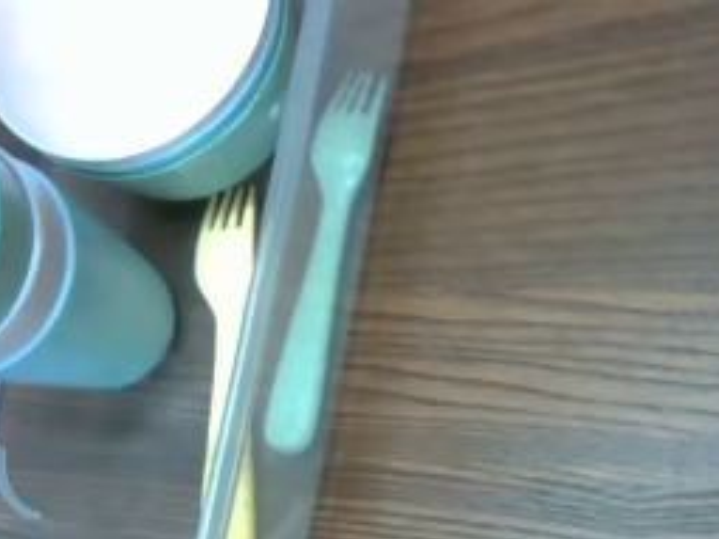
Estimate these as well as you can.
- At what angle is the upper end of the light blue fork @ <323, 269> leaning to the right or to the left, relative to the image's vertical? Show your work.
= Ends: upper <363, 69>; lower <288, 453>
Result: 11 degrees to the right
